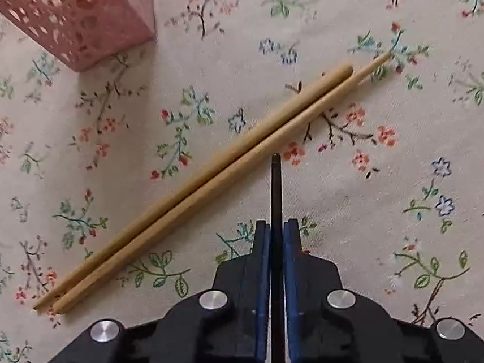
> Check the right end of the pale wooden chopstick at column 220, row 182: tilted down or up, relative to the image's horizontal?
Up
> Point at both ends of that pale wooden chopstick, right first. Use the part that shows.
column 390, row 53 and column 54, row 311
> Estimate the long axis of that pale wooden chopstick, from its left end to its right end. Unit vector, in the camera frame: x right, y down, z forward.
[0.79, -0.61, -0.07]
